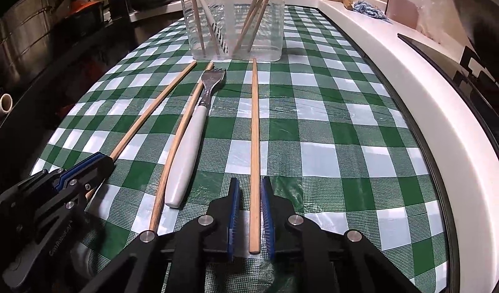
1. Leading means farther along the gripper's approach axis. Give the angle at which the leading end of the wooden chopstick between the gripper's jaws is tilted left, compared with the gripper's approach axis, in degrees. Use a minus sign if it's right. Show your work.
Ends: upper [254, 58]; lower [254, 253]
Axis, lower to upper (right, down, forward): (0.02, -0.76, 0.64)
Fingers: (0.00, -0.30, 0.95)
Result: -1
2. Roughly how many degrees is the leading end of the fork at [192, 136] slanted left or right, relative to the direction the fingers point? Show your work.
Ends: upper [218, 66]; lower [171, 207]
Axis, lower to upper (right, down, forward): (0.06, -0.77, 0.63)
Fingers: (0.00, -0.30, 0.95)
Result: 4 degrees right
